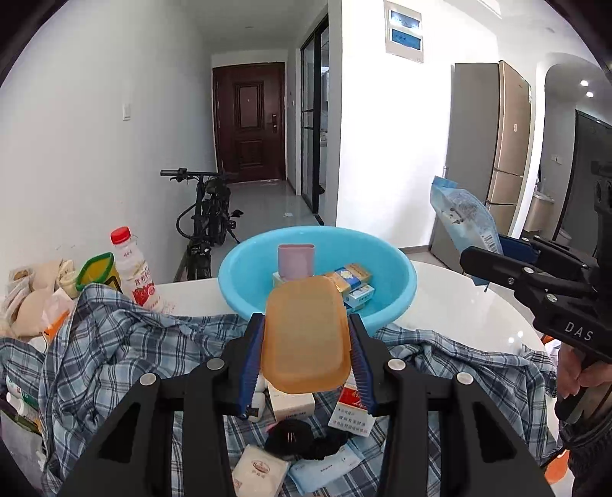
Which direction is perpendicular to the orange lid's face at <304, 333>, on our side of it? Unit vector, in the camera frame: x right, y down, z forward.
x=-0.18, y=-0.69, z=-0.70
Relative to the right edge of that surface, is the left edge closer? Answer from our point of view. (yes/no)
No.
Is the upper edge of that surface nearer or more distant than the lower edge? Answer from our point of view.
More distant.
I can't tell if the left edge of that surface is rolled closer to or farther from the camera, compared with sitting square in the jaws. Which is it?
Farther.
